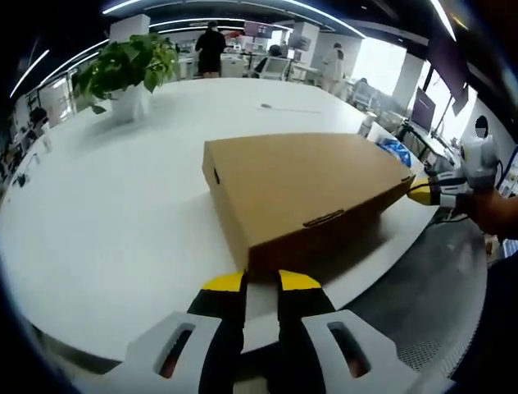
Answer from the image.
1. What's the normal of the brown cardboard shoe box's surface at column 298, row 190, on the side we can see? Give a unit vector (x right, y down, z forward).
[0.08, -0.71, -0.70]
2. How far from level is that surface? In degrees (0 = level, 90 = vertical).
5°
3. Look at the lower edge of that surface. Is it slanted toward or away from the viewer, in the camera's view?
toward
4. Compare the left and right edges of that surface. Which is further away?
right
